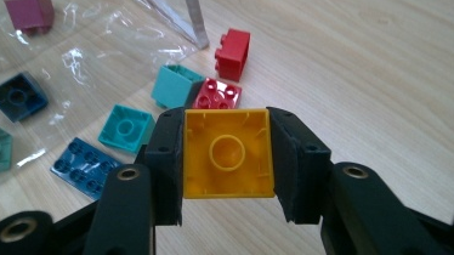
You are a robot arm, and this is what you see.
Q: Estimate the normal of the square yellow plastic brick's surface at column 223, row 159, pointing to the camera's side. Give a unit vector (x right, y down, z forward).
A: (0.09, -0.16, -0.98)
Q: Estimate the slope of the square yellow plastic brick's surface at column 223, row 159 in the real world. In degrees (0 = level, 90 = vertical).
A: 14°
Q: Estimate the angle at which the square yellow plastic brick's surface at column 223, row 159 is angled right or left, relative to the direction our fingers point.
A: 0°
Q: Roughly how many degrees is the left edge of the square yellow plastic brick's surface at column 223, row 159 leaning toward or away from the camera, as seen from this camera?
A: toward by 5°
